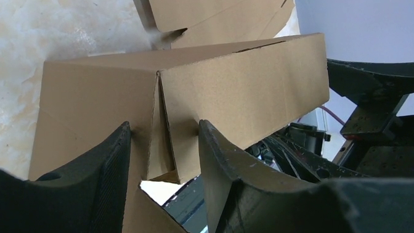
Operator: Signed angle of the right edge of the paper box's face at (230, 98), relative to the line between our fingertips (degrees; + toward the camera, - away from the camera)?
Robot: -35
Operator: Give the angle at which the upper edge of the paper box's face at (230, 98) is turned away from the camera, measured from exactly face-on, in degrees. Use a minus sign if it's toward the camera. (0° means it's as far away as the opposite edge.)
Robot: -7
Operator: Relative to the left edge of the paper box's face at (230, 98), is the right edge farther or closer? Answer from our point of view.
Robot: Farther
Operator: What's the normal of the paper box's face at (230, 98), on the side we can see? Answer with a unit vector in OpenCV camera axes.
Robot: x=0.68, y=0.13, z=-0.72
